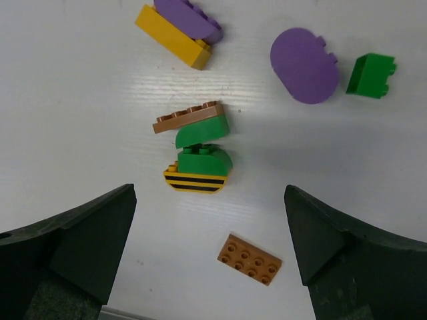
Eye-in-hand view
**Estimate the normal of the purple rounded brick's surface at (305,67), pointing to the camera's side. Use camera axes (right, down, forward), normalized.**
(-0.23, 0.24, -0.94)

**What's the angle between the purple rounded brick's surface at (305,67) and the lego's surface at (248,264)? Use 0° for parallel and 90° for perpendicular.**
3°

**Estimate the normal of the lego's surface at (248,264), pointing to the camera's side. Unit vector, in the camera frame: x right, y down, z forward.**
(-0.20, 0.20, -0.96)

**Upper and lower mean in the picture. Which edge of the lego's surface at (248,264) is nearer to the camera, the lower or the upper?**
The upper edge

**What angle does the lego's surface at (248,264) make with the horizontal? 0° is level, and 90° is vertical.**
2°

